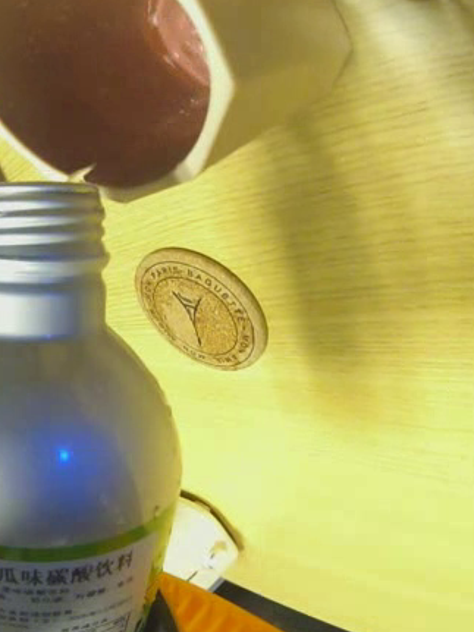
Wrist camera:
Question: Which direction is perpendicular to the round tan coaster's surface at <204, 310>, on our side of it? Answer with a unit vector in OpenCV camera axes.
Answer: (-0.46, 0.56, -0.69)

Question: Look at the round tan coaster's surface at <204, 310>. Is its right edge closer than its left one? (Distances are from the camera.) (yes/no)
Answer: Yes.

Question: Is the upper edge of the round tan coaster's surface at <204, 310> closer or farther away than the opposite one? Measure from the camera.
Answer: Closer.

